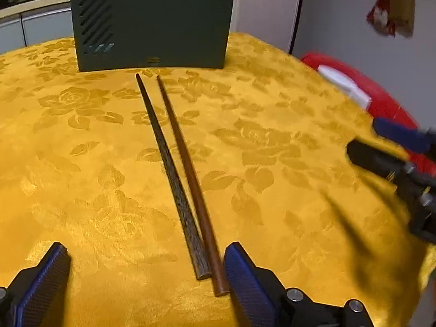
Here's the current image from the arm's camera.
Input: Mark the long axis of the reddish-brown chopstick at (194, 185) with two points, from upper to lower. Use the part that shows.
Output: (157, 75) and (222, 296)
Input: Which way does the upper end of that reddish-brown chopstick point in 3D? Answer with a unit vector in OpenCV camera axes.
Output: x=-0.29, y=-0.68, z=0.68
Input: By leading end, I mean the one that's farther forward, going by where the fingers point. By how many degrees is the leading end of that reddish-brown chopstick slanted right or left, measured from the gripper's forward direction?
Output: 5° left.
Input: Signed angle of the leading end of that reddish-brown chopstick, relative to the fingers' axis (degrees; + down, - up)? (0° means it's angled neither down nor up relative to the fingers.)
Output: -32
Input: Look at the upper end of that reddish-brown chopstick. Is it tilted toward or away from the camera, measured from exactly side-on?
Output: Away.
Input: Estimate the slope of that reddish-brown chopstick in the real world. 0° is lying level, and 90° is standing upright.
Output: 1°.
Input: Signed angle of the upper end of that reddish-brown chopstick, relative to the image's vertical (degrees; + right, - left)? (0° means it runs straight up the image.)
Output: -16
